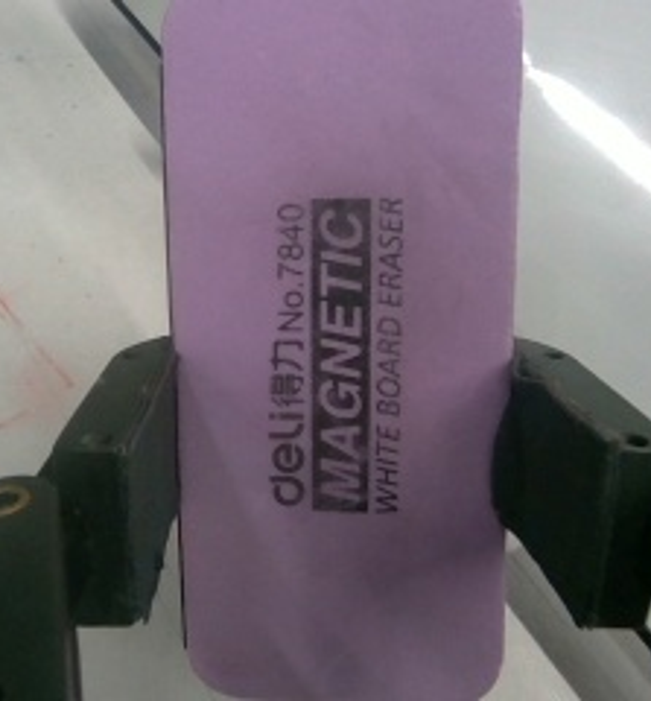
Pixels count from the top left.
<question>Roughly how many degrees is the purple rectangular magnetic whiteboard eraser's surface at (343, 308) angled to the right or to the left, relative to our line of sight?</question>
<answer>3 deg right</answer>
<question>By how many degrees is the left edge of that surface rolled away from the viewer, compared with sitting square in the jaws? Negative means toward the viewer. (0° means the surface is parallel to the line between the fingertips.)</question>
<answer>3</answer>
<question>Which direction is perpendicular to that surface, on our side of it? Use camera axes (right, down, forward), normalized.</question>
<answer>(0.02, 0.17, -0.98)</answer>
